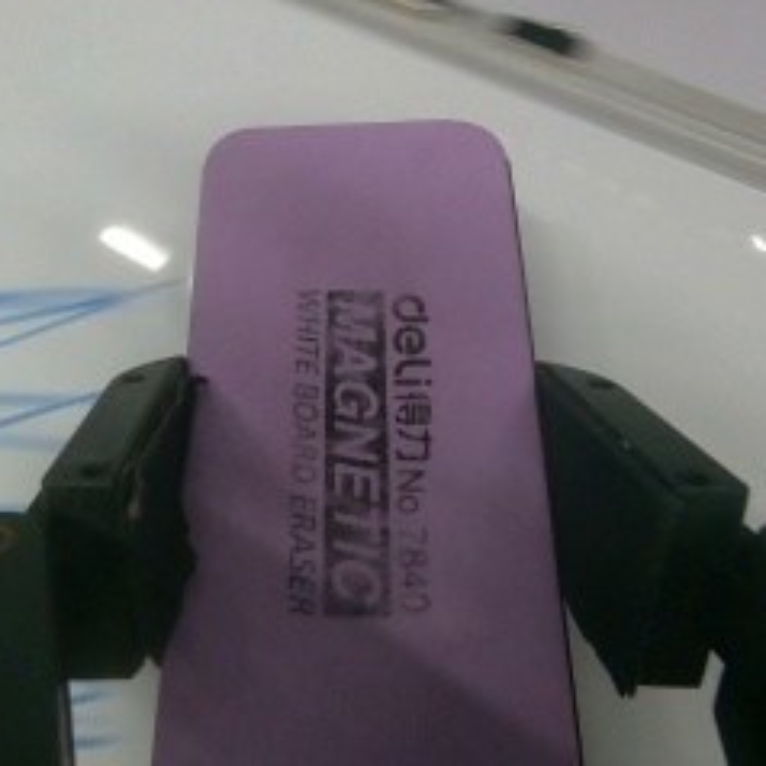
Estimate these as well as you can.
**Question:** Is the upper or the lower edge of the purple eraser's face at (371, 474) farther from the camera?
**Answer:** upper

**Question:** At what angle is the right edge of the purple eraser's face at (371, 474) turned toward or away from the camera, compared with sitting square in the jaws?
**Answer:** 5° toward

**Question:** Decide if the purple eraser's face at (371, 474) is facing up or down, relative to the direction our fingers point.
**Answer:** up

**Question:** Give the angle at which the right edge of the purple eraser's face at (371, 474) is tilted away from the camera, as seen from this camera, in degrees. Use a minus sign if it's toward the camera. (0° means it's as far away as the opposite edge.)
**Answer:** 2

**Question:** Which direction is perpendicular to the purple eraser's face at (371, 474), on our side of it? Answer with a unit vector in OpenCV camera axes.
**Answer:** (0.05, -0.34, -0.94)

